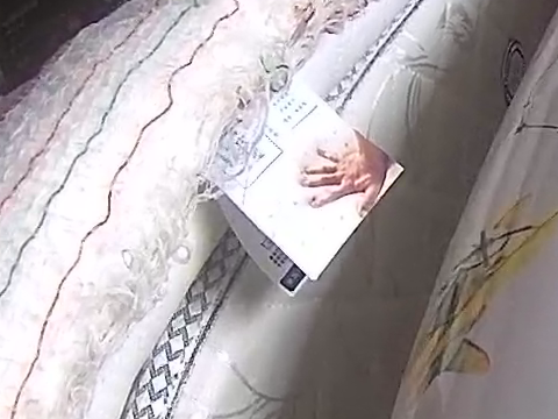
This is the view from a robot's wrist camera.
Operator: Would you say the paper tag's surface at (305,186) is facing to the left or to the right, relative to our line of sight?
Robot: Right
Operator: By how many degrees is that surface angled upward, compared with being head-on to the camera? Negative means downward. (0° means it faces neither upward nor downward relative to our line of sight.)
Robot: 36
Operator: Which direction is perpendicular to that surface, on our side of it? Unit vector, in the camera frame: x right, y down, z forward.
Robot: [0.32, -0.53, -0.78]
